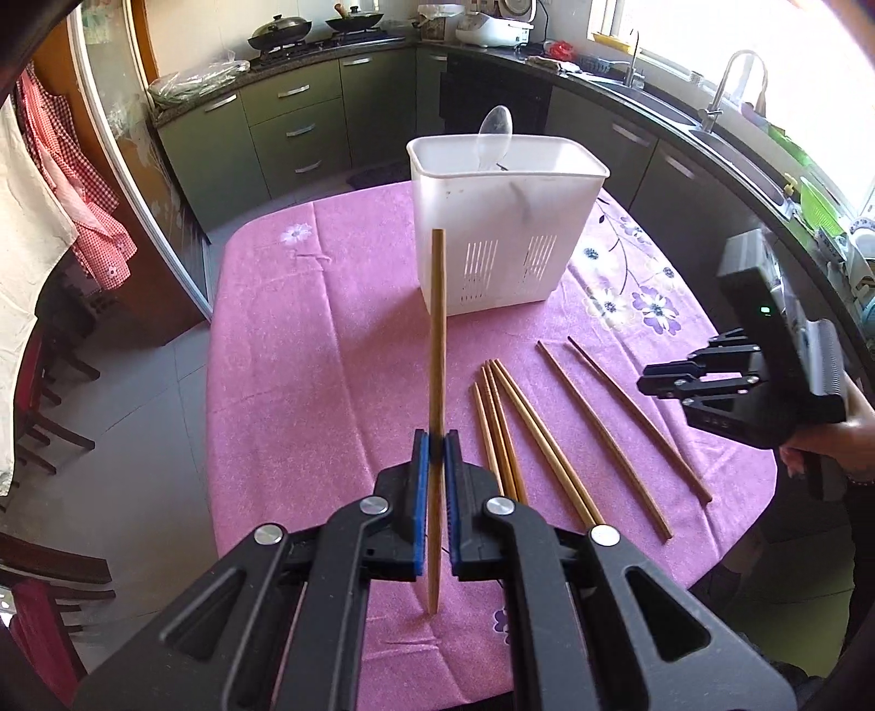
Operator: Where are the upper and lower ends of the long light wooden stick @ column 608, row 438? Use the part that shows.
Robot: column 537, row 342 and column 669, row 538
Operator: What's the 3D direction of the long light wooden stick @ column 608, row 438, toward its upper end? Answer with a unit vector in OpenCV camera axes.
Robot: [-0.49, -0.76, 0.42]
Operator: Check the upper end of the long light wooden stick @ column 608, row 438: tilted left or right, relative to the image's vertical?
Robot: Left.
